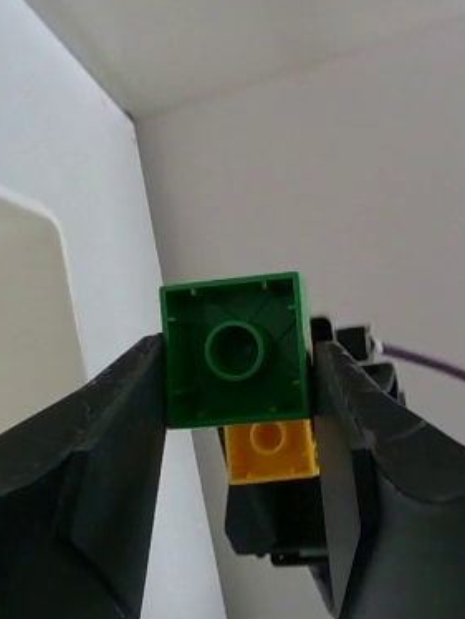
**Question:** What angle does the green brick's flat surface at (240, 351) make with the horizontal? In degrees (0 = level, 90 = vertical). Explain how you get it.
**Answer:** Normal (right, down, forward): [-0.16, -0.20, -0.97]
Up: [0.95, -0.24, -0.21]
Result: 85°

